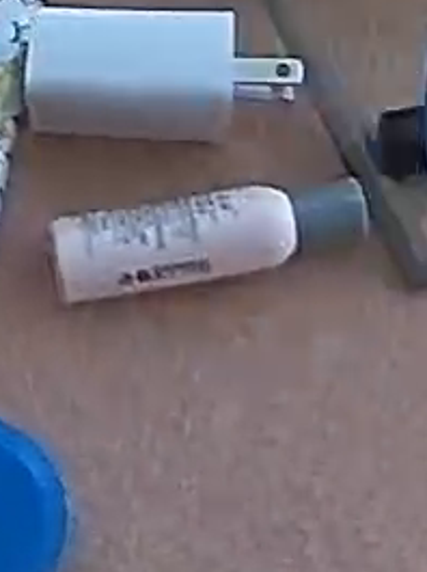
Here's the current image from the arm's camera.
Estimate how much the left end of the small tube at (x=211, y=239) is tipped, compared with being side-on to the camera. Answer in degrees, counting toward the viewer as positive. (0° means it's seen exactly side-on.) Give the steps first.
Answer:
Ends: left (x=52, y=264); right (x=369, y=210)
Axis, right to left (right, down, forward): [-0.97, 0.16, -0.19]
Result: 11
